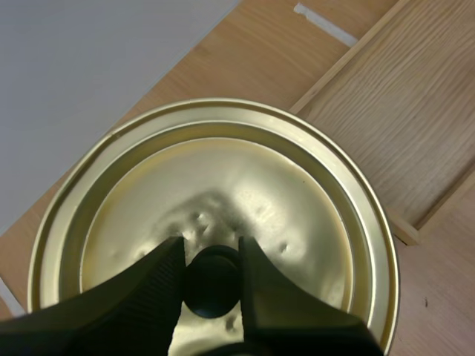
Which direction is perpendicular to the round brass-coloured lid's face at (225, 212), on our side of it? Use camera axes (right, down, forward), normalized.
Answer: [-0.06, -0.07, -1.00]
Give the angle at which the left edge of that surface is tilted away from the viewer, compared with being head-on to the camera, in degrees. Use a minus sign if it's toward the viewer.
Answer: 6
